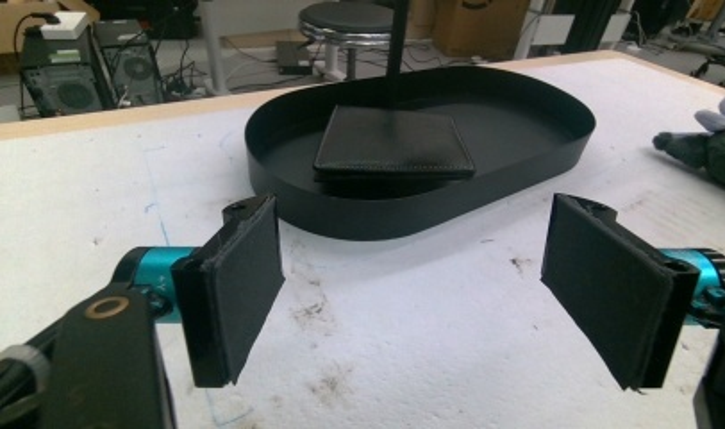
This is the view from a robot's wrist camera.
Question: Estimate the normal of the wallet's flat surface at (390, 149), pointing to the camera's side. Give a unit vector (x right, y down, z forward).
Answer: [0.00, -0.83, -0.56]

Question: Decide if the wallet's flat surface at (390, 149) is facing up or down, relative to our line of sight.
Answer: Up.

